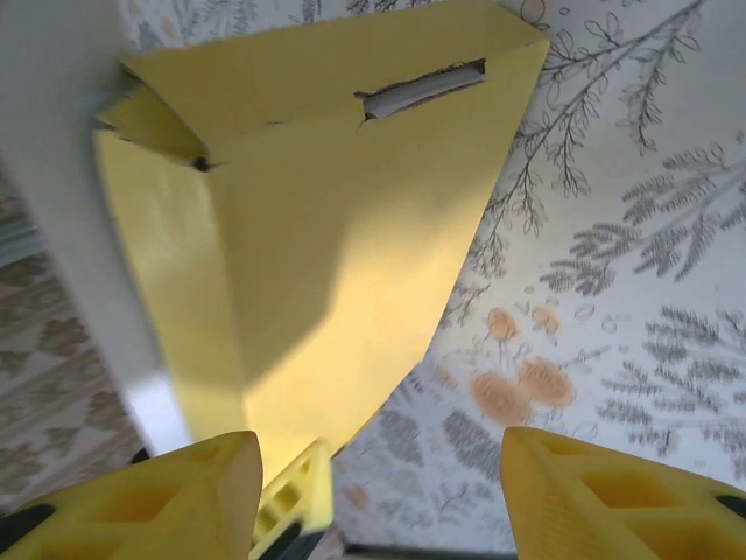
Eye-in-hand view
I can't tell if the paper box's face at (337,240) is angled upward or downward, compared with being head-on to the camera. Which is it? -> Downward.
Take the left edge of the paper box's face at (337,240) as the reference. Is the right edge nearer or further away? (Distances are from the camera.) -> Further away.
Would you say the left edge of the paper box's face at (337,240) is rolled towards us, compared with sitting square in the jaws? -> Yes.
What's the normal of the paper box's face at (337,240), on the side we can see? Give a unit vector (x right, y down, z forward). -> x=0.74, y=0.53, z=-0.42
